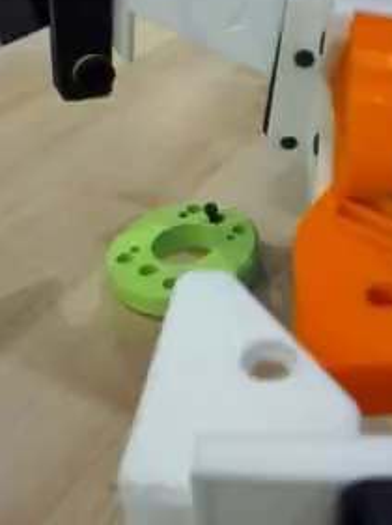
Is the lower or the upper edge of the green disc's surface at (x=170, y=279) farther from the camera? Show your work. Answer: Normal (right, down, forward): (-0.15, -0.74, -0.65)
Result: the upper edge
